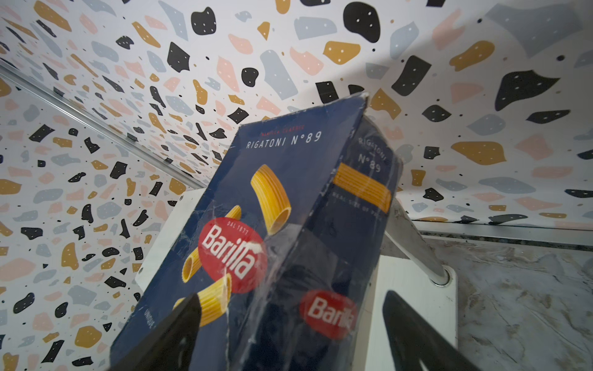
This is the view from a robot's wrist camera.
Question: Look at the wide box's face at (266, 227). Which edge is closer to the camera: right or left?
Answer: right

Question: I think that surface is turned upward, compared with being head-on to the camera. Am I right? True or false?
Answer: true

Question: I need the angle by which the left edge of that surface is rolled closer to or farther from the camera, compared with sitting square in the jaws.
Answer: farther by 40 deg

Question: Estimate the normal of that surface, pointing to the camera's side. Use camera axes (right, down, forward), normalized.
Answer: x=-0.63, y=-0.51, z=-0.59

